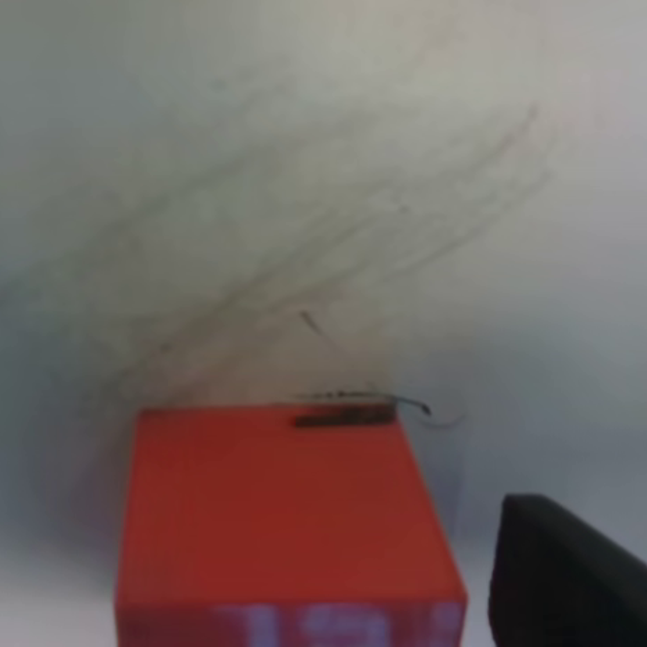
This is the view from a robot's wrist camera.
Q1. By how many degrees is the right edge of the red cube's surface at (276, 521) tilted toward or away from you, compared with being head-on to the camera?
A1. away from me by 2°

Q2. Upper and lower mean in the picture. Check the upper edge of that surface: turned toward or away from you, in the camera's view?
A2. away from me

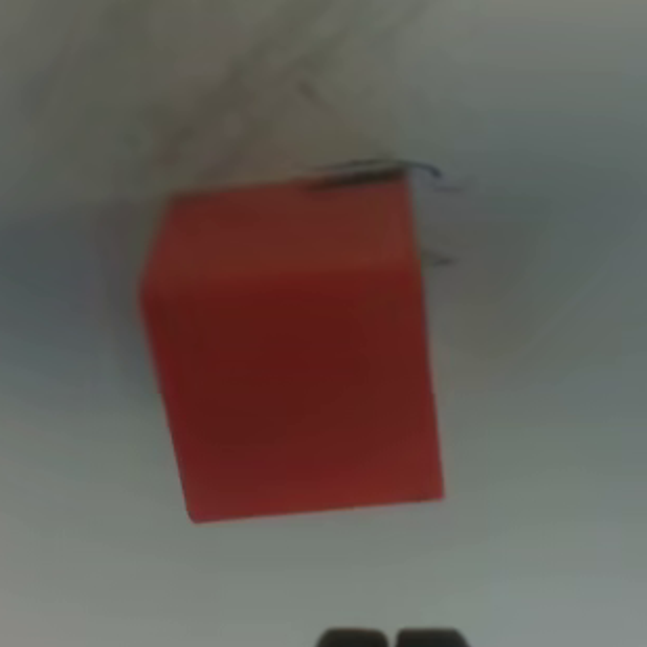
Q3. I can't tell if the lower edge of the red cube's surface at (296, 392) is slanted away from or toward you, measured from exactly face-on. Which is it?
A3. away from me

